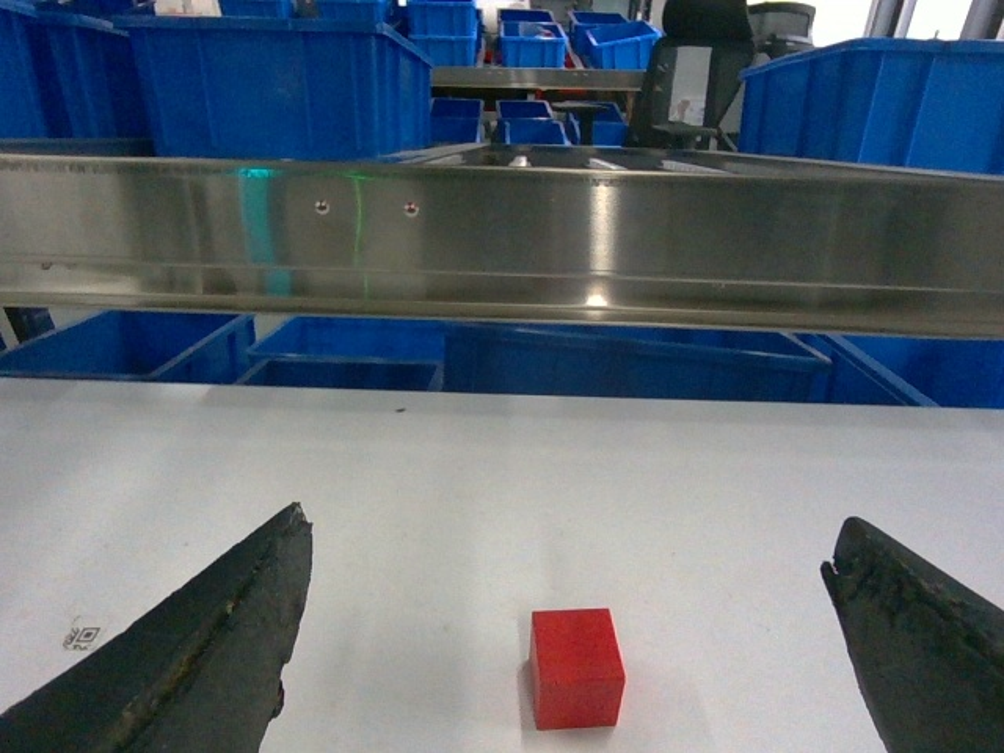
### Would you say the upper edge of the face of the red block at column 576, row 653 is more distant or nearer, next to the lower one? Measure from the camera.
more distant

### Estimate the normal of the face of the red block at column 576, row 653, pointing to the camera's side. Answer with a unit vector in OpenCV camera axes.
[-0.05, -0.85, -0.52]

